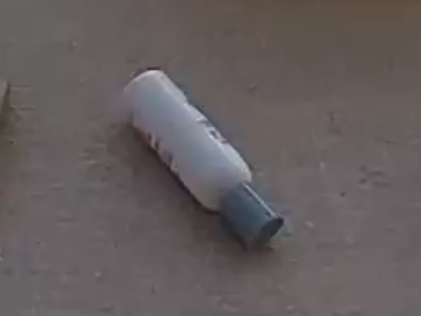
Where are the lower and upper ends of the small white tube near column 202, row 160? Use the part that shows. column 271, row 241 and column 131, row 80
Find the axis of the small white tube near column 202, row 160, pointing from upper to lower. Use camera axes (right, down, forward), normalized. x=0.62, y=0.70, z=-0.35
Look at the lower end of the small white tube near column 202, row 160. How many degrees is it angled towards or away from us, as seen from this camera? 21 degrees towards us
